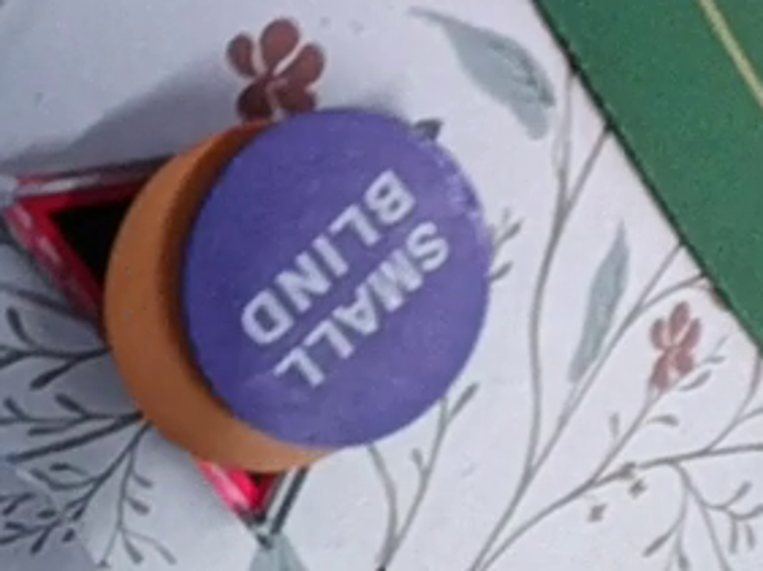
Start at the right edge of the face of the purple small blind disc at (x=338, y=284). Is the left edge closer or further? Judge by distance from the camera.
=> Closer.
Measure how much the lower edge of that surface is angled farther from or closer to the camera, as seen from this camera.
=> 6° farther.
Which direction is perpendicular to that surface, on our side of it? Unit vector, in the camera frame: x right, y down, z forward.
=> [0.44, 0.10, -0.89]
